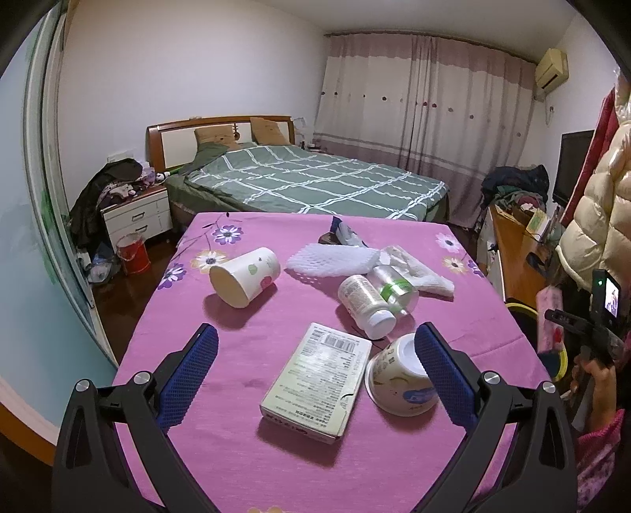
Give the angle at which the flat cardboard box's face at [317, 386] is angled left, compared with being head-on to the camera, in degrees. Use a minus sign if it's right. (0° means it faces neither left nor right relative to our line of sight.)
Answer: -5
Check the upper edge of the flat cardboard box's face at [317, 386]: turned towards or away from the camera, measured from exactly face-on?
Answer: Away
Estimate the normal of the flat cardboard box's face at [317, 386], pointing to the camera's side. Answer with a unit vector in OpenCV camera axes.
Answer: x=0.07, y=-0.85, z=-0.52
